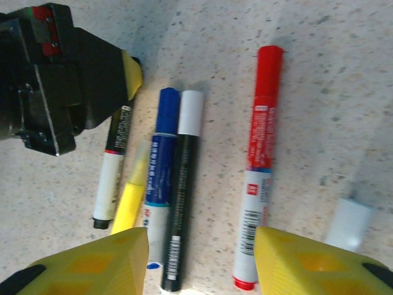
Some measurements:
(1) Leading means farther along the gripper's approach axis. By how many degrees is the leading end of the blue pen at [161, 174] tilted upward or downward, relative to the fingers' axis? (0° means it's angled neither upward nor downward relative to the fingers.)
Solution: up by 59 degrees
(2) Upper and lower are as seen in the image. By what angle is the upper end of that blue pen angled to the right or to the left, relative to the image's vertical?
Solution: right by 6 degrees
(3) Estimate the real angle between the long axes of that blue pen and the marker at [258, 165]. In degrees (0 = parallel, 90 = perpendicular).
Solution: 3 degrees
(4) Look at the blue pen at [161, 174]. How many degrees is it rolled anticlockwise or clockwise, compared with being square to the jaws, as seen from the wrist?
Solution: clockwise by 7 degrees
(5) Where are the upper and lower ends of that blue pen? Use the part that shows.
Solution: [170, 88] and [151, 268]
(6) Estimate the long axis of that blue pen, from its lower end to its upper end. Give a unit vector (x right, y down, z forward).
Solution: x=0.10, y=-0.99, z=0.08
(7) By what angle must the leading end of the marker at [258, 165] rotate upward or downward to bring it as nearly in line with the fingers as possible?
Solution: turn it down by 61 degrees
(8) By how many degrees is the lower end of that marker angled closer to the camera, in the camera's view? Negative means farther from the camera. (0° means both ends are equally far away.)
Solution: 1
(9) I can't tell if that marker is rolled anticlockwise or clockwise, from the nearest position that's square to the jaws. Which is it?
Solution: clockwise
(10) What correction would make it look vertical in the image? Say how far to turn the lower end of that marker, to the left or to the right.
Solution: turn it right by 7 degrees
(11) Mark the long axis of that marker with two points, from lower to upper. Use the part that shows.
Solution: [242, 289] and [272, 45]
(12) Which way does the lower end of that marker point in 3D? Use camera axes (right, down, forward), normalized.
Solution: x=-0.13, y=0.99, z=-0.05
